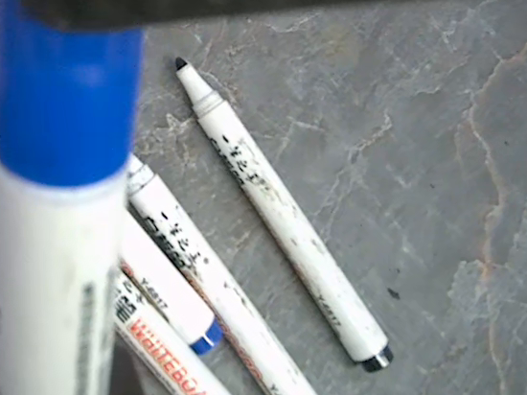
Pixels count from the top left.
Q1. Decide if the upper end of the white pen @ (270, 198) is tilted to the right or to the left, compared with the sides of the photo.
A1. Left

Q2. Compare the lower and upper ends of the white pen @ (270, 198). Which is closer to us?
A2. Upper

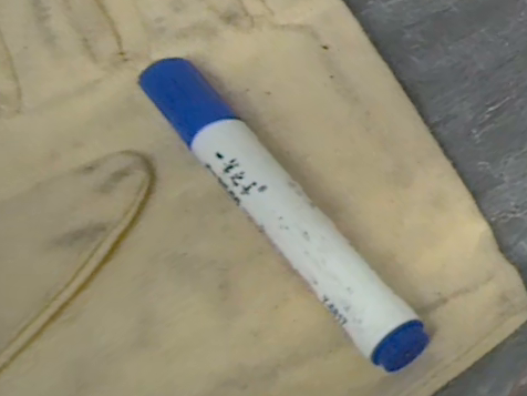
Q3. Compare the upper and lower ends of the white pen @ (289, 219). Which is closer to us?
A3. Lower

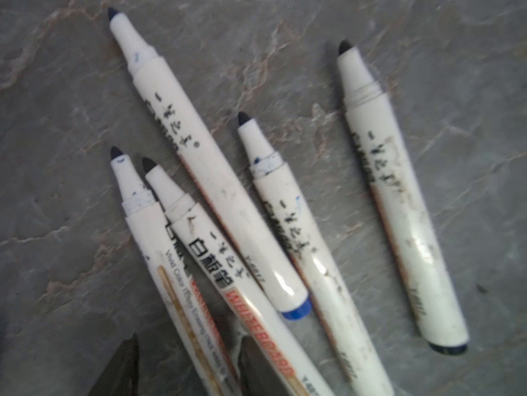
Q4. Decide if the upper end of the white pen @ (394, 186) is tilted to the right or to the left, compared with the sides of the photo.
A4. Left

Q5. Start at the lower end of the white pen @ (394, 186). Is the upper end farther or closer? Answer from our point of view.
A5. Closer

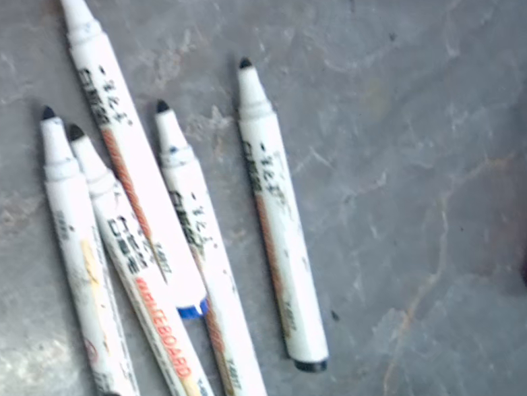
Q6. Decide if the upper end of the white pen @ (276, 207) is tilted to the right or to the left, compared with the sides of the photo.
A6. Left

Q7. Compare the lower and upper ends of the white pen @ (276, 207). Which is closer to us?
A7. Upper

